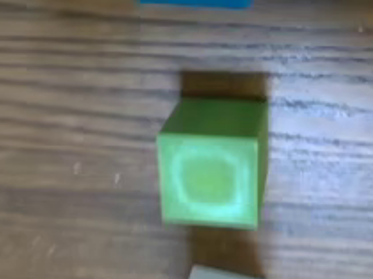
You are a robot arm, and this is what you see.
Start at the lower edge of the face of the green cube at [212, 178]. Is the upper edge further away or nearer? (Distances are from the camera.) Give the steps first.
Normal (right, down, forward): x=-0.25, y=0.35, z=-0.90
Result: Nearer.
